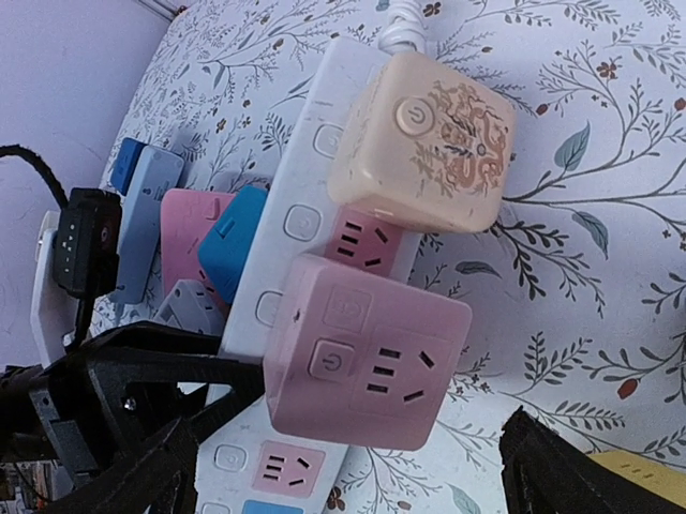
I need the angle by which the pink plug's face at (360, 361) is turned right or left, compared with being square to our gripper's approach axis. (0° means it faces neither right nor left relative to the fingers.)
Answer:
Right by 14°.
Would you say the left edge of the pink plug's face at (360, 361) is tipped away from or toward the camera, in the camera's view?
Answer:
Toward.
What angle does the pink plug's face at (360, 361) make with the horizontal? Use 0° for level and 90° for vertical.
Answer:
49°.
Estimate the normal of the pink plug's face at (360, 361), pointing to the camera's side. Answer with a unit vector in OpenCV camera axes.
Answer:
(0.22, 0.05, -0.97)
